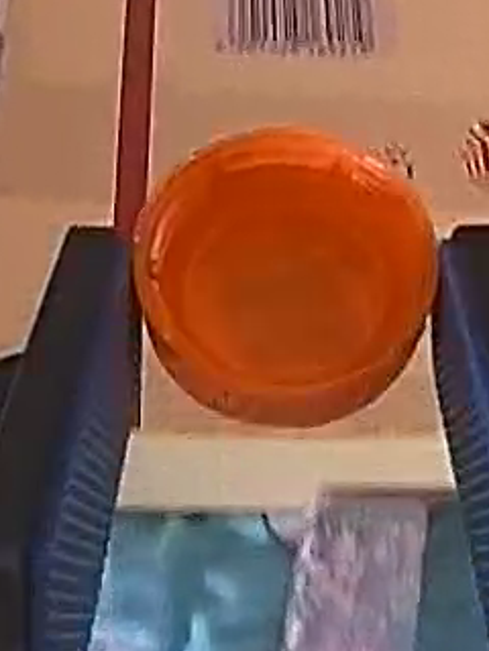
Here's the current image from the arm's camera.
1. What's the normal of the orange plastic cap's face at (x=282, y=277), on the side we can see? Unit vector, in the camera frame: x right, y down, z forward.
[0.01, -0.01, -1.00]
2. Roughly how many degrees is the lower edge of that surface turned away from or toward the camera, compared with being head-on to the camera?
3 degrees toward the camera
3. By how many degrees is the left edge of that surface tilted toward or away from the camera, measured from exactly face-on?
2 degrees toward the camera
